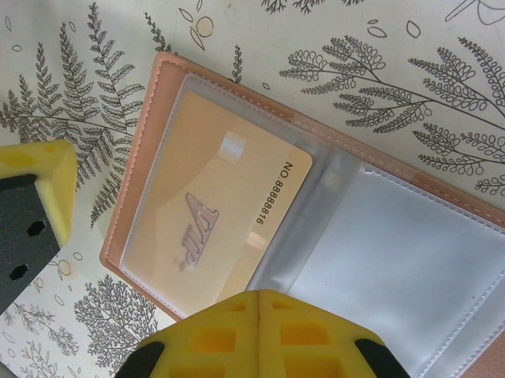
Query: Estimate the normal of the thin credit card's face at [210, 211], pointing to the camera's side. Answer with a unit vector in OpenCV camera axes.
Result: [-0.39, 0.15, -0.91]
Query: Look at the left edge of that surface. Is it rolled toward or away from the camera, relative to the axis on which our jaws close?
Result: away from the camera
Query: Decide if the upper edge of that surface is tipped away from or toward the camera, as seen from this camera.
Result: toward the camera
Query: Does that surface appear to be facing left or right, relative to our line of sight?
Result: left
